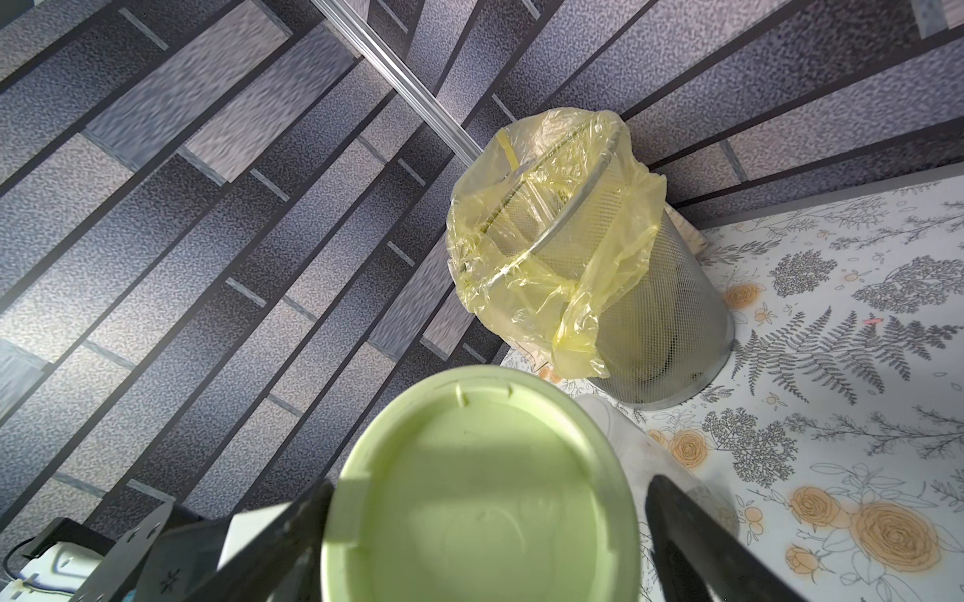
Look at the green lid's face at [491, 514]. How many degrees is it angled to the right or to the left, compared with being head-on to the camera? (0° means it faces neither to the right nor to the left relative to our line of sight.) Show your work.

Normal (right, down, forward): x=-0.03, y=-0.43, z=-0.90
Result: 0 deg

